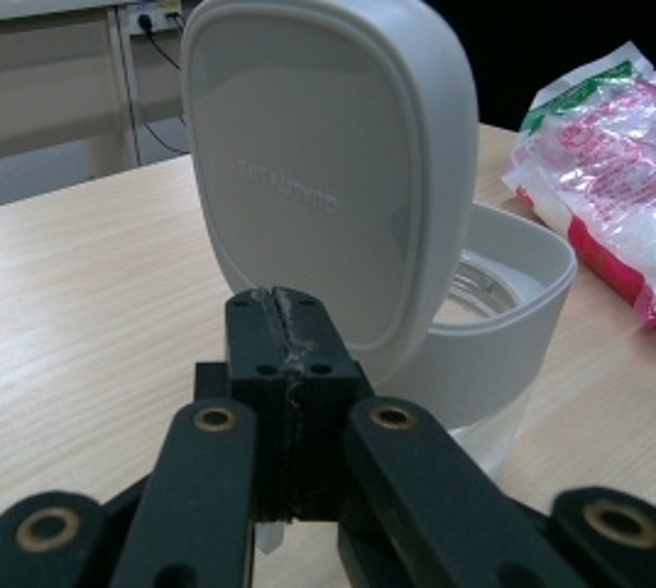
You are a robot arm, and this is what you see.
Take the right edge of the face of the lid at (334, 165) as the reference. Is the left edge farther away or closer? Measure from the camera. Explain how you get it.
Normal (right, down, forward): (-0.71, 0.42, -0.57)
Result: Farther away

